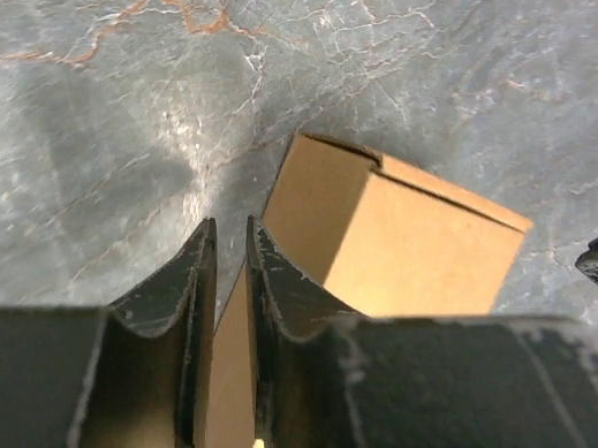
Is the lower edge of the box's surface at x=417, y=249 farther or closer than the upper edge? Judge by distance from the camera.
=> Farther.
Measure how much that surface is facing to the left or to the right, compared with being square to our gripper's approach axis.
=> To the right by 27°.
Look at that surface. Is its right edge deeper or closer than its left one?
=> Deeper.
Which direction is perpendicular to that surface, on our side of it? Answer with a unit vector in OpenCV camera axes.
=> (0.51, 0.35, -0.79)
